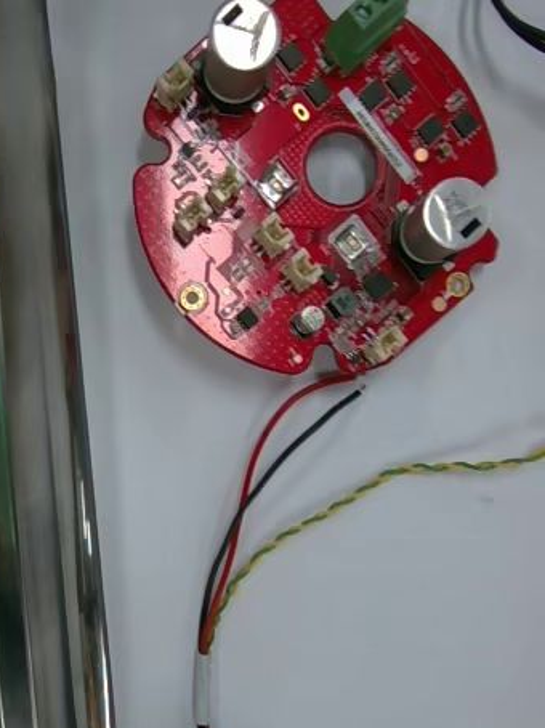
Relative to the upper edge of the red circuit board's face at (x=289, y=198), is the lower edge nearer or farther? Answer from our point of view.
nearer
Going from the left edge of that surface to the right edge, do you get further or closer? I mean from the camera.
further
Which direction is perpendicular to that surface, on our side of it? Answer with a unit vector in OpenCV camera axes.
[0.22, -0.12, -0.97]
